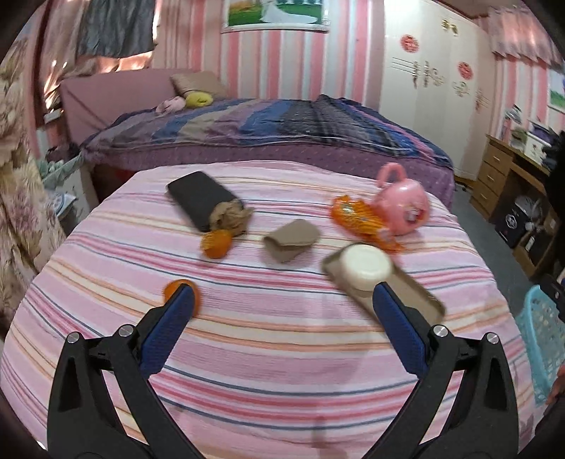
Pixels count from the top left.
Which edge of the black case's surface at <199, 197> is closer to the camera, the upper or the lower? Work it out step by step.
Normal (right, down, forward): [0.04, -0.71, -0.71]
Result: The lower edge

